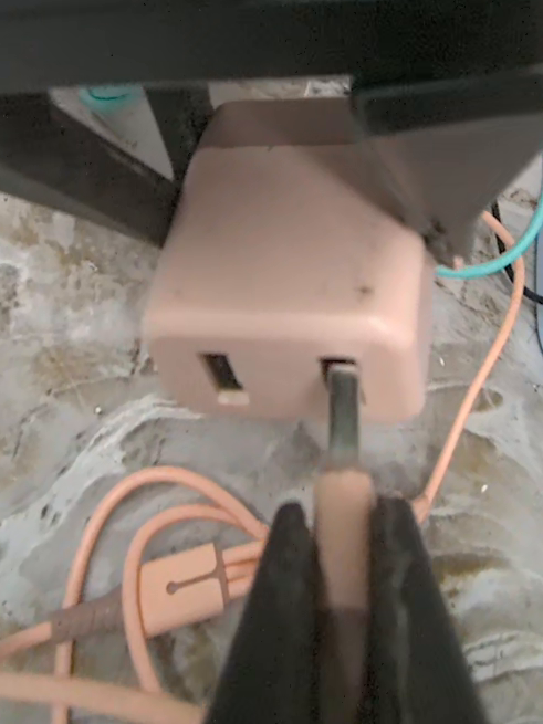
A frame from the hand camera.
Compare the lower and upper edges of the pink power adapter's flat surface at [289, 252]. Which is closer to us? Lower.
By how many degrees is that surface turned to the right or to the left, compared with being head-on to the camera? 15 deg left.
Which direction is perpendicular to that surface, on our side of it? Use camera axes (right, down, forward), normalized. [-0.23, -0.43, -0.87]
